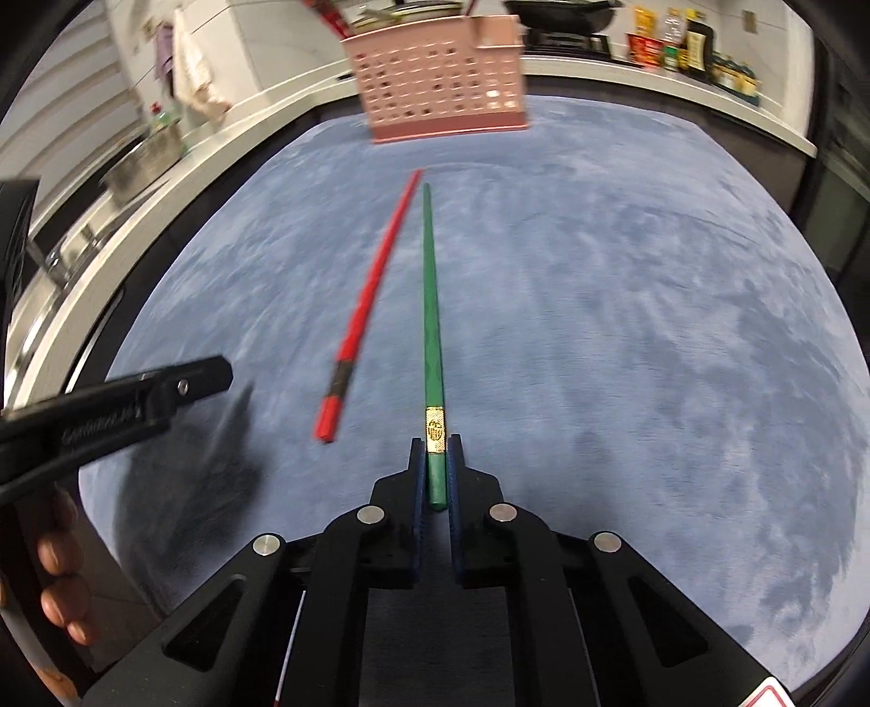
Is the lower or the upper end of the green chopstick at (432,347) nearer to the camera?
Lower.
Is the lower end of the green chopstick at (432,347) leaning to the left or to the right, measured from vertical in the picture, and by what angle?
Right by 2 degrees.
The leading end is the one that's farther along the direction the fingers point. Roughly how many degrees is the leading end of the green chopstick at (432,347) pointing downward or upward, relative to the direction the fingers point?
Up by 41 degrees.
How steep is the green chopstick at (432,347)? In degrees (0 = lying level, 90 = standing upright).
2 degrees.
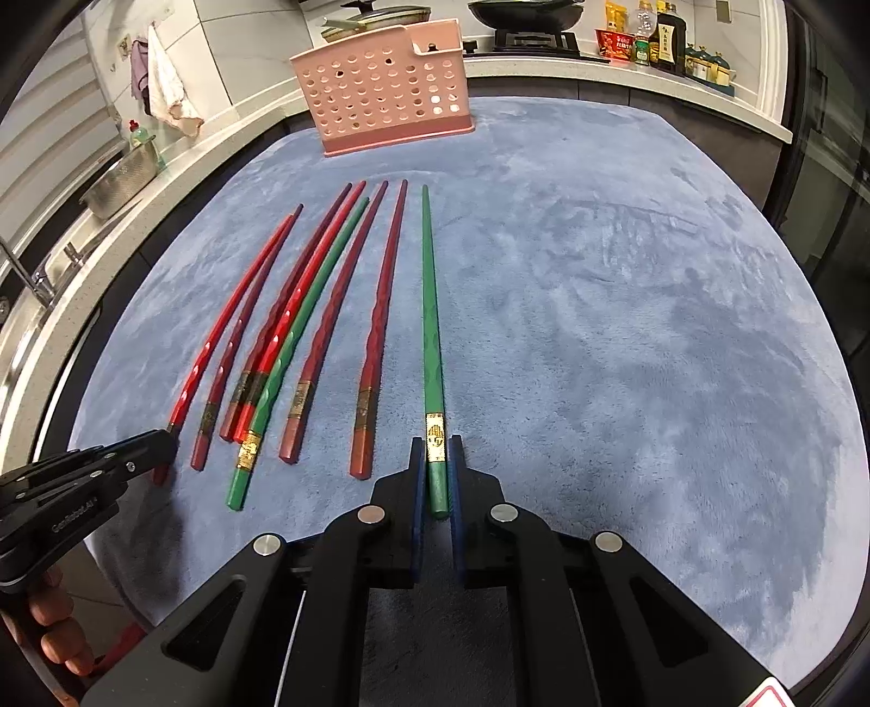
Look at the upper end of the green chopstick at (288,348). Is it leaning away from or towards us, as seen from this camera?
Away.
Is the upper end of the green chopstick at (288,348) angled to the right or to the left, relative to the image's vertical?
Right.
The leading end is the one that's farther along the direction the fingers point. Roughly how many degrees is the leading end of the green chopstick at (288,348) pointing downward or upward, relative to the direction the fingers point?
Up by 44 degrees.
